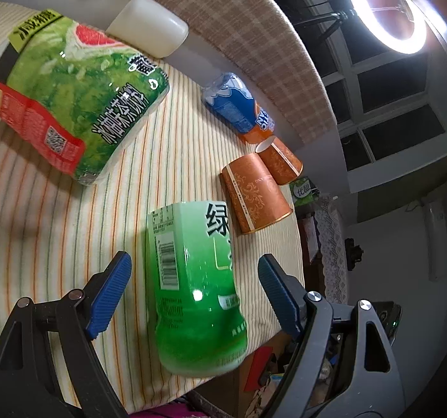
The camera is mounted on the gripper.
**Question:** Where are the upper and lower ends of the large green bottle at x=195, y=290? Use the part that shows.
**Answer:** x=185, y=202 and x=206, y=376

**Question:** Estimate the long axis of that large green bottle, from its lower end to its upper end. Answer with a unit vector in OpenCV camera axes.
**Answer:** (-0.16, -0.94, 0.31)

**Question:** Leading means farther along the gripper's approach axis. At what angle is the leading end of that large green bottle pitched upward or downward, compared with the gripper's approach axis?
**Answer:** 53 degrees up

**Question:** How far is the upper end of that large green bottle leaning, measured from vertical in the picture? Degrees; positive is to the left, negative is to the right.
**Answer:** 7

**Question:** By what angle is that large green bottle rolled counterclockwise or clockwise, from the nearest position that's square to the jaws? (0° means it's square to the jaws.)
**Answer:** 8 degrees CCW

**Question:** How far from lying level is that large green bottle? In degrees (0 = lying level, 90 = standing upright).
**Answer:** 5 degrees

